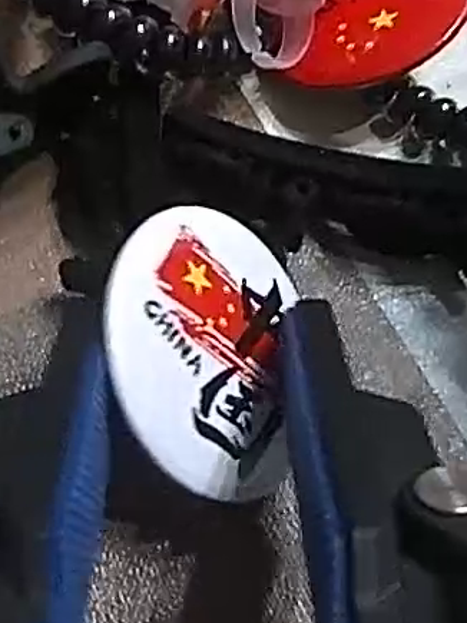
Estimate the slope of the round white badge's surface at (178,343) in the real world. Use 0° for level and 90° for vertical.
25°.
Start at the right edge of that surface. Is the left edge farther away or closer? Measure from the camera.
Closer.
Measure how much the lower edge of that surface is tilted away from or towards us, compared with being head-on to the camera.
Towards us by 23°.
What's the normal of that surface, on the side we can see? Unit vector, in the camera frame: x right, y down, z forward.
(0.51, -0.38, -0.77)
